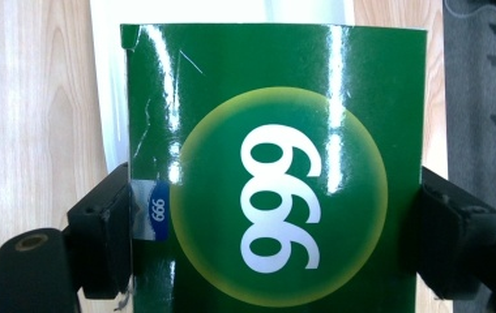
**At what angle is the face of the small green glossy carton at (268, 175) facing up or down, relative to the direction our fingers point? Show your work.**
Normal (right, down, forward): (0.03, 0.09, -1.00)
Fingers: (-0.02, -0.31, 0.95)
Result: 13 deg up

